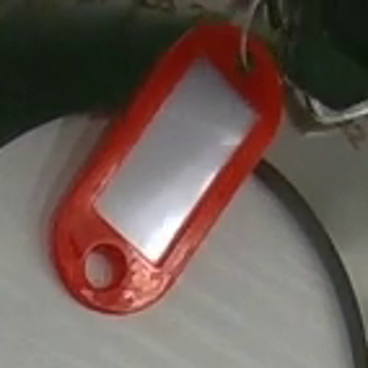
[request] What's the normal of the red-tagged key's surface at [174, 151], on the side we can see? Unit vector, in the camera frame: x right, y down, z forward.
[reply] [0.45, -0.27, -0.85]
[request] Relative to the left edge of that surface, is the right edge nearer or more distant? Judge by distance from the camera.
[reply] More distant.
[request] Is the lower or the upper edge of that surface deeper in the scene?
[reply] The upper edge.
